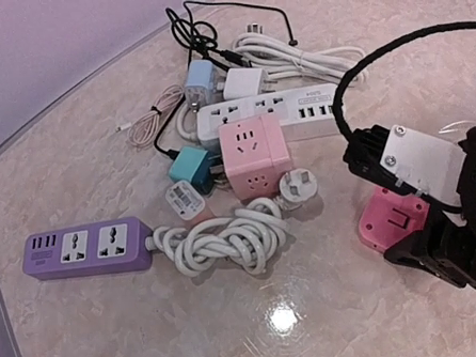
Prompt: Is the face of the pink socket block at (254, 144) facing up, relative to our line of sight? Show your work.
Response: Normal (right, down, forward): x=-0.22, y=-0.46, z=-0.86
Result: Yes.

